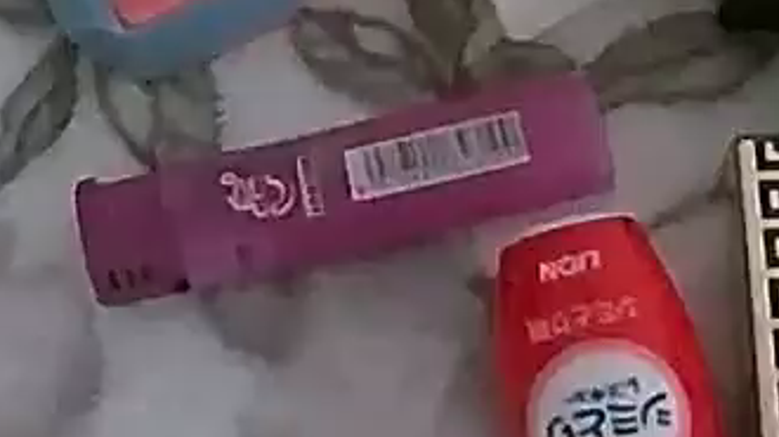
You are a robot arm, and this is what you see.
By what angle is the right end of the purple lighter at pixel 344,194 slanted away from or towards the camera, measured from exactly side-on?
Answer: 3° towards the camera
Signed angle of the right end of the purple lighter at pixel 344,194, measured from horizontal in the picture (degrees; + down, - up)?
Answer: -14
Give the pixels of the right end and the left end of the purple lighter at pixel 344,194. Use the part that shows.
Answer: 605,126 and 83,255
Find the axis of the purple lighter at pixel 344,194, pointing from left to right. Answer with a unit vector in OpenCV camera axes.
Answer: x=0.97, y=-0.25, z=-0.03
